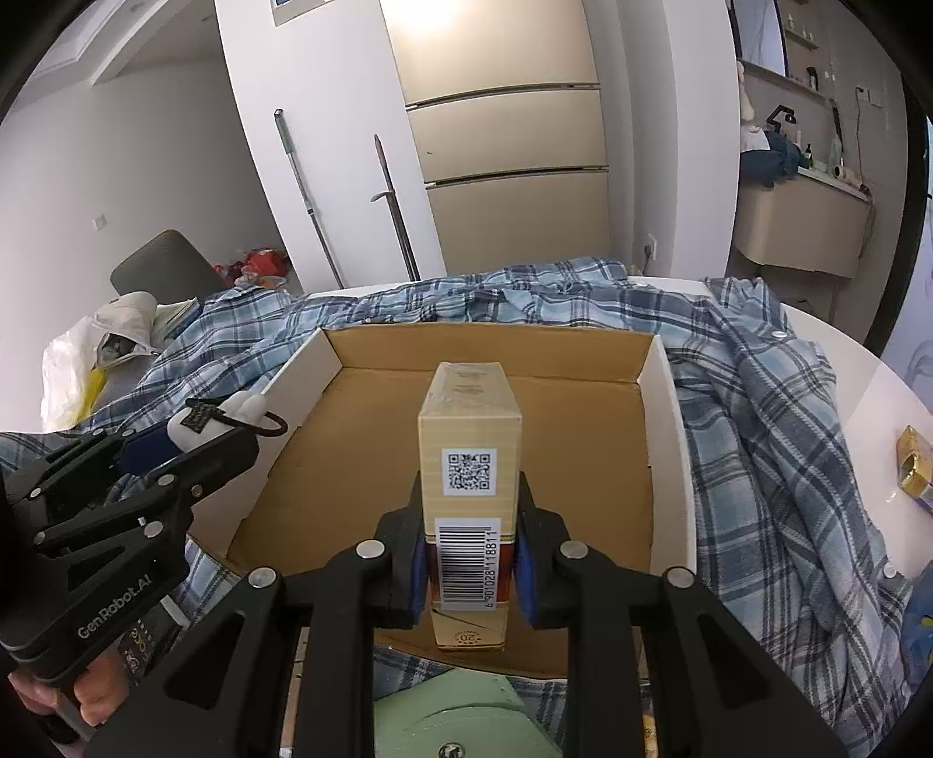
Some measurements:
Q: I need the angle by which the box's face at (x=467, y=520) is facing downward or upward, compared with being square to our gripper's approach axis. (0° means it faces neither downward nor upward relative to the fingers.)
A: 0 deg
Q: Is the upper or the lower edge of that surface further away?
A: the lower edge
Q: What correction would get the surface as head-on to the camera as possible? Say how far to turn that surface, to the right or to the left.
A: 0 deg
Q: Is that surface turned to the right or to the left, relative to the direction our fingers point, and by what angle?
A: 0 deg
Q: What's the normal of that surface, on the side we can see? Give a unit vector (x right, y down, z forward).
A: [0.00, 0.24, -0.97]
